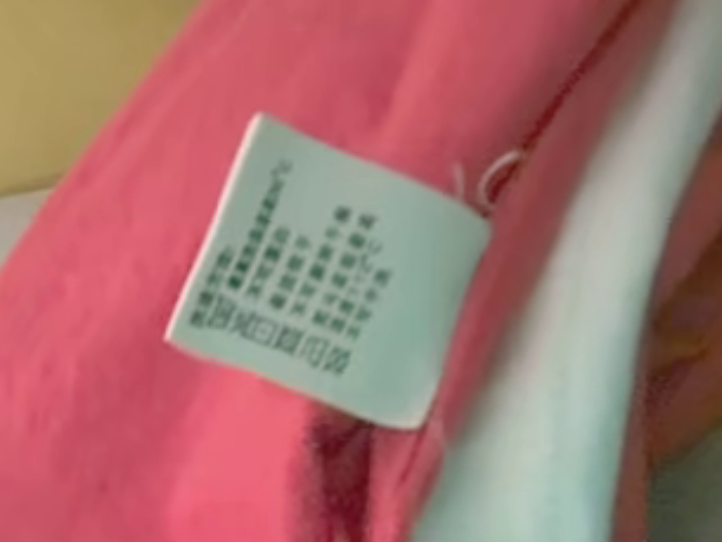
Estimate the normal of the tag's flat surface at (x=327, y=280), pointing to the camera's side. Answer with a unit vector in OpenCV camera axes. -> x=0.29, y=-0.06, z=-0.95
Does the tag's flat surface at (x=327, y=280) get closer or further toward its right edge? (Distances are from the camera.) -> Further.
